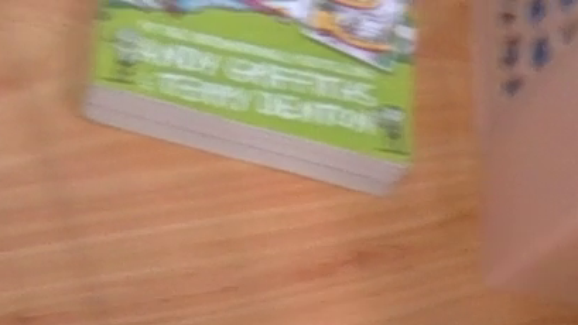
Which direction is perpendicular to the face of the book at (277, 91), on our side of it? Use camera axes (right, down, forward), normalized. (0.34, -0.46, -0.82)
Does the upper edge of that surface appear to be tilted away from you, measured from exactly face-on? yes
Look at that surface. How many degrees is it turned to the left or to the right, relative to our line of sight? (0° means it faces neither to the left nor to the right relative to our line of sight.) right by 23 degrees
